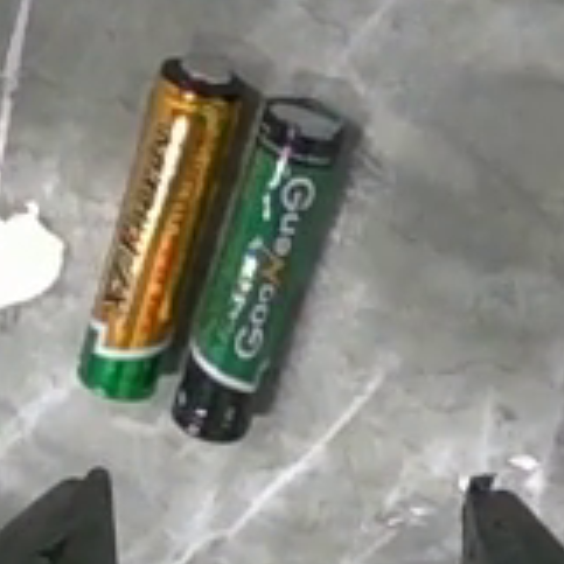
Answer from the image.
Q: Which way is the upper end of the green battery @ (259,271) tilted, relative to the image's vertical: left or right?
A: right
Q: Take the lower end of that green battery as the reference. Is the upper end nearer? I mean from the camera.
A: yep
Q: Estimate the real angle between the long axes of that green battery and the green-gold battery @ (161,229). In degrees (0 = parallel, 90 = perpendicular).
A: 1 degree
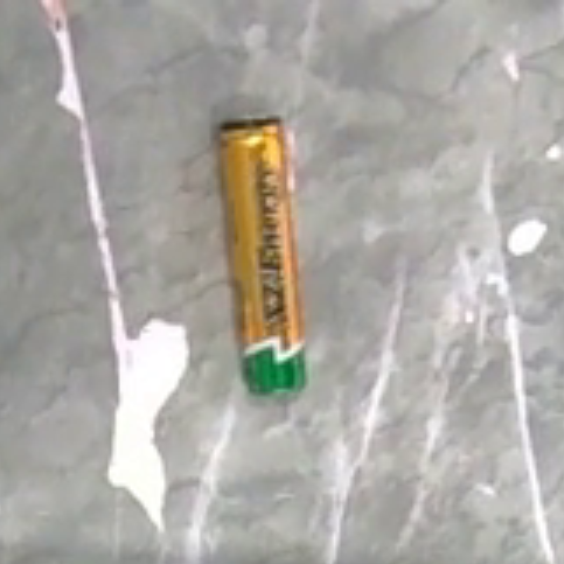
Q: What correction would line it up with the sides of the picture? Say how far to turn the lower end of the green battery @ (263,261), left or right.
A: turn it left by 5 degrees
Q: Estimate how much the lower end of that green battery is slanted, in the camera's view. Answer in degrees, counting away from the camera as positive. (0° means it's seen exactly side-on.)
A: 4
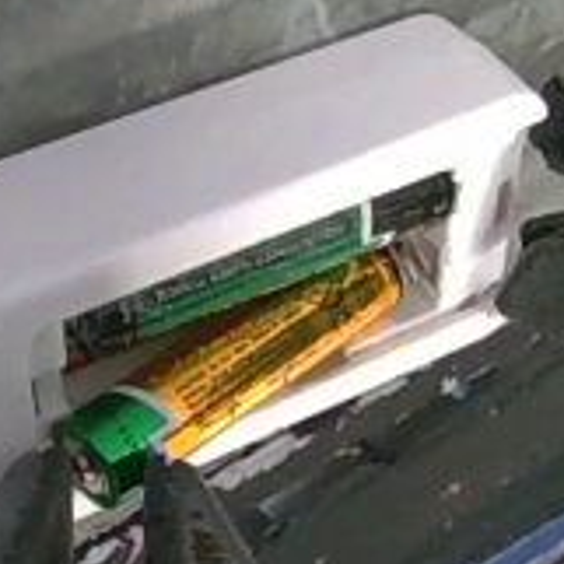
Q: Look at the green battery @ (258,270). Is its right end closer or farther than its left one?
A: farther
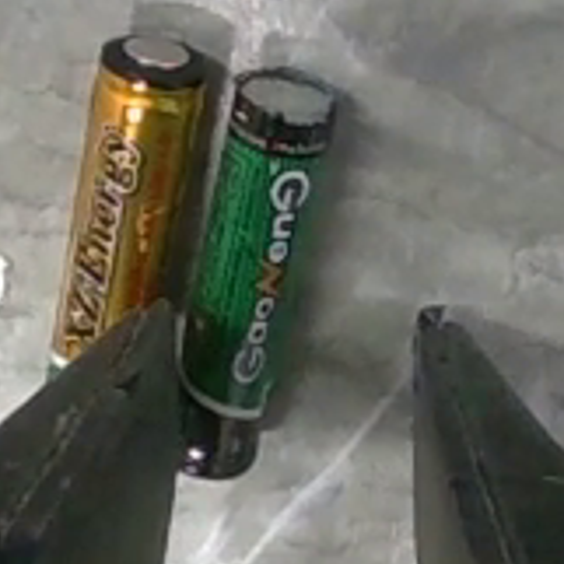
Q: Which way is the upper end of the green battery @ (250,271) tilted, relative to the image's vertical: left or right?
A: right
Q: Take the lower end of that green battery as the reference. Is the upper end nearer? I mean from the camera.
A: yep
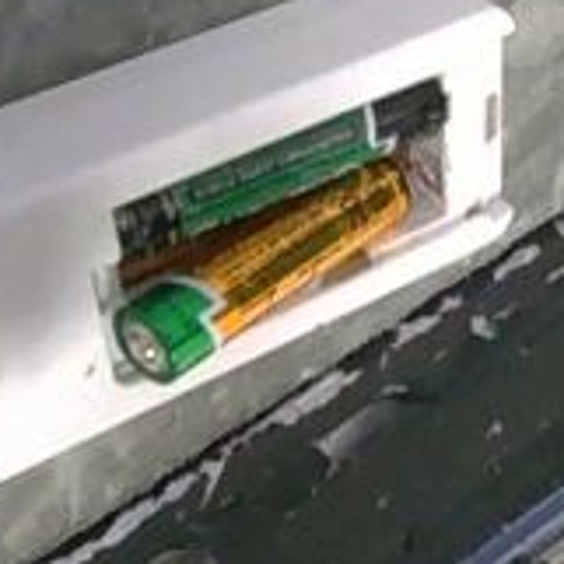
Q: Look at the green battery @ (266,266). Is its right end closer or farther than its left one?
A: farther
